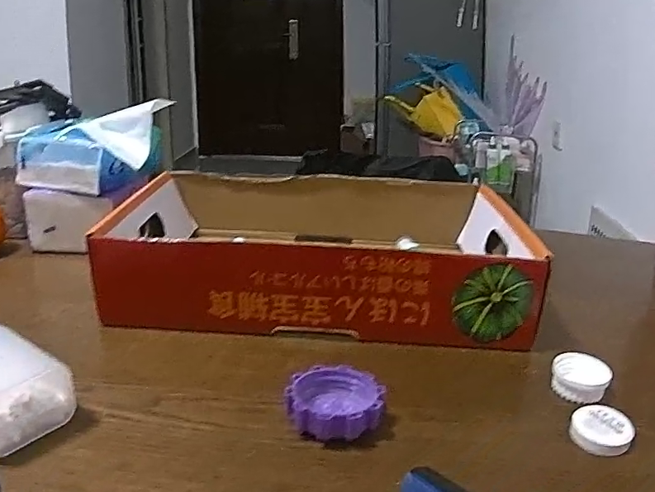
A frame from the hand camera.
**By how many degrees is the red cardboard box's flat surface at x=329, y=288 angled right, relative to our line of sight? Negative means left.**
-1

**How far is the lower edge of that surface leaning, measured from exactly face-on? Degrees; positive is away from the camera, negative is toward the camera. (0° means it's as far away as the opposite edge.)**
25

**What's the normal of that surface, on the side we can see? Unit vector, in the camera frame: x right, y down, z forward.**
x=-0.02, y=0.35, z=-0.93

